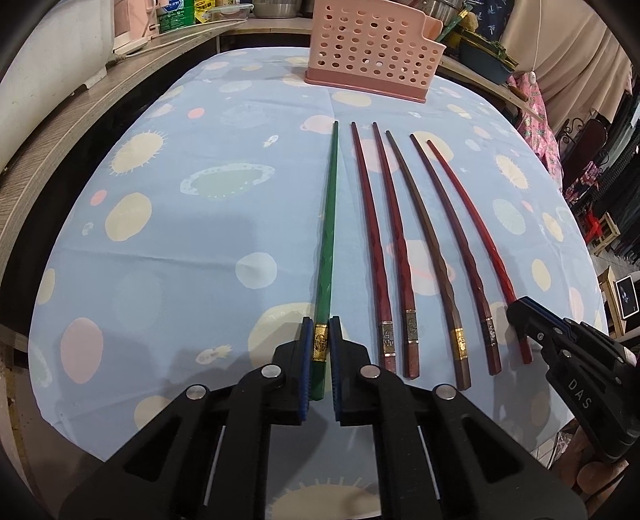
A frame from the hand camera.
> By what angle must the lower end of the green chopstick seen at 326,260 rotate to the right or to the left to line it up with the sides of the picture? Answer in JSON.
{"turn": "right", "degrees": 4}
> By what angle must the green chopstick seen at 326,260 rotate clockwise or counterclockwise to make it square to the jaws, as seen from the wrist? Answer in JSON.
{"turn": "CCW", "degrees": 6}
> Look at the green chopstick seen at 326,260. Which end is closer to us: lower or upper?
the lower end
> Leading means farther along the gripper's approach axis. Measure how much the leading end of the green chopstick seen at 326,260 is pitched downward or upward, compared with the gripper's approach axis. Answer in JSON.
{"direction": "up", "degrees": 46}
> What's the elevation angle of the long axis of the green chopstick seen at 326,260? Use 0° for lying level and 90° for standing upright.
1 deg
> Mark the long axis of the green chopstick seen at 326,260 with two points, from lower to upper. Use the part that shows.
315,400 and 335,120
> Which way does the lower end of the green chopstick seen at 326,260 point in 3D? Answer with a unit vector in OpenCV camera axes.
(-0.07, 0.87, -0.48)
